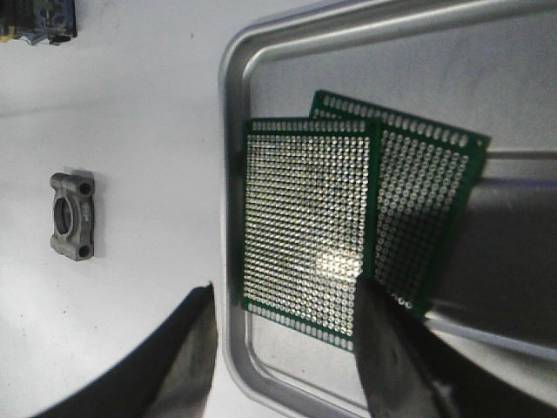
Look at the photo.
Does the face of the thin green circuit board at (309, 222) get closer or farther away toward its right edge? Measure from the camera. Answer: closer
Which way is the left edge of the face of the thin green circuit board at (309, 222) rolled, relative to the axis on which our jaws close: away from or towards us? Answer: away from us
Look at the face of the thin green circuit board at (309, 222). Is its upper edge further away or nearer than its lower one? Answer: nearer
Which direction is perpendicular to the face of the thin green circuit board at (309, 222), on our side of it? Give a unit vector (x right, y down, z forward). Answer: [-0.66, 0.09, -0.75]
